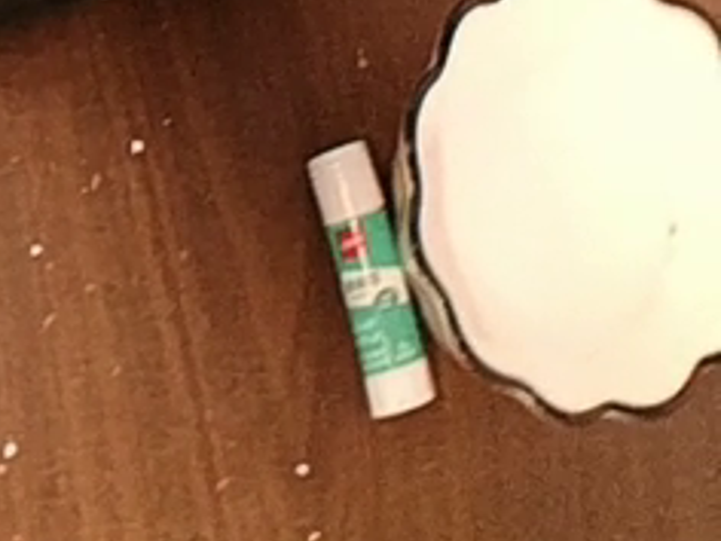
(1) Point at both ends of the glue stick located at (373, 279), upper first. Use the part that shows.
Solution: (332, 148) and (408, 412)
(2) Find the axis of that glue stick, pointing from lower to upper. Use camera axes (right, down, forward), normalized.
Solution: x=-0.31, y=-0.95, z=0.02
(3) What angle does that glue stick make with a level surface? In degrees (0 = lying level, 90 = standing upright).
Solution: 1°
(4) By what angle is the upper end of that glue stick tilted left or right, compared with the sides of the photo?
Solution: left by 16°
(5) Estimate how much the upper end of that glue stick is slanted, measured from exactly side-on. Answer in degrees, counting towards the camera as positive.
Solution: -1
